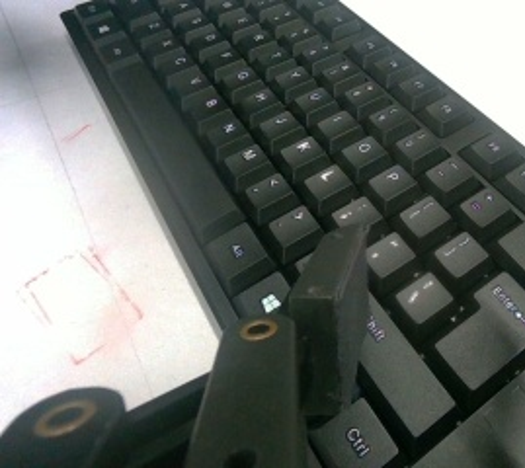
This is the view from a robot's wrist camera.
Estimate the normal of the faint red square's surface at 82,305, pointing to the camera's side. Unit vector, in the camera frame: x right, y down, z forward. [-0.25, -0.57, -0.78]
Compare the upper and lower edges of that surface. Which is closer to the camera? the lower edge
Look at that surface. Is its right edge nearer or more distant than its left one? nearer
